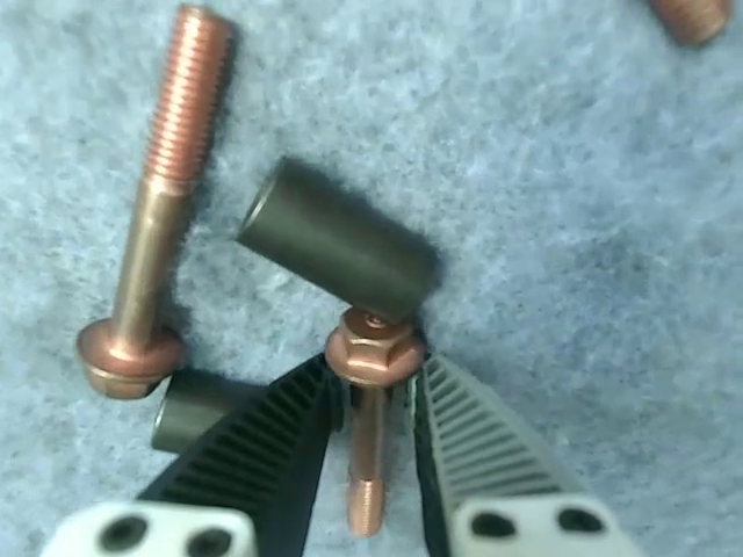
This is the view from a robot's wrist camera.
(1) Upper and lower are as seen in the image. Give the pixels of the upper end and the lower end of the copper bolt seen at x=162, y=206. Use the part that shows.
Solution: x=209, y=10 and x=115, y=398
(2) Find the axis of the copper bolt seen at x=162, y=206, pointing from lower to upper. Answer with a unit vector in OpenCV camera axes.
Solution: x=0.37, y=-0.85, z=-0.37
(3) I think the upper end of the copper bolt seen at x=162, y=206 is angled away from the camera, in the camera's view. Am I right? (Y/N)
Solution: N
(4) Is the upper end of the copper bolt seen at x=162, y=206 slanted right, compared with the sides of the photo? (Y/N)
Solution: Y
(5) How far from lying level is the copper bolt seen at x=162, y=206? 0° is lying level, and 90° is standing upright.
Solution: 6 degrees
